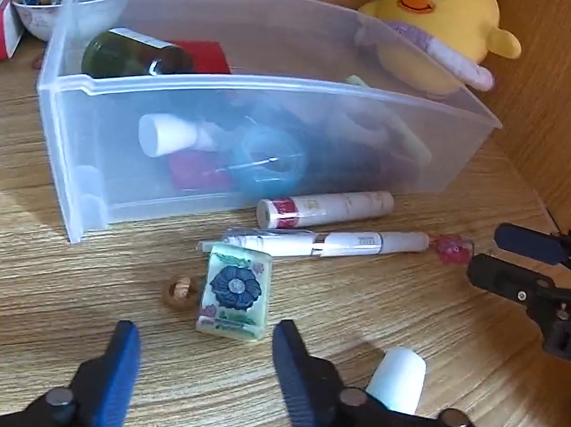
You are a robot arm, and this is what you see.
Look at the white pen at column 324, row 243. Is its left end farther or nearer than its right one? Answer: Nearer
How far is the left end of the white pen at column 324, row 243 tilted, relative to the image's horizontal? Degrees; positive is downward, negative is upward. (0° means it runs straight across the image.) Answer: -1
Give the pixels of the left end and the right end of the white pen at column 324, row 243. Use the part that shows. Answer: column 217, row 241 and column 429, row 244
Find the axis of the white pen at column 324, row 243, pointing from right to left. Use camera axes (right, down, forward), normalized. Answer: x=-0.92, y=-0.04, z=-0.39
